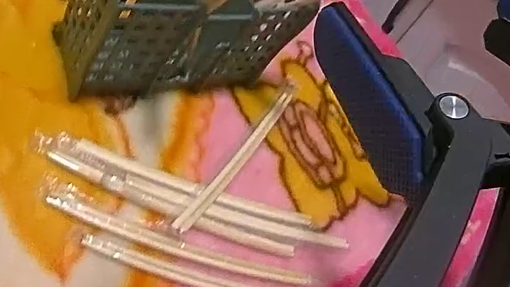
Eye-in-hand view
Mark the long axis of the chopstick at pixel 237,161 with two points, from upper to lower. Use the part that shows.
292,88 and 175,230
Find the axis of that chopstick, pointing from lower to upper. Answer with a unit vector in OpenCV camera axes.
(0.40, -0.56, 0.73)
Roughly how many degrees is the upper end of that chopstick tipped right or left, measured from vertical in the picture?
40 degrees right
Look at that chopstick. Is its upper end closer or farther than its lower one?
Farther
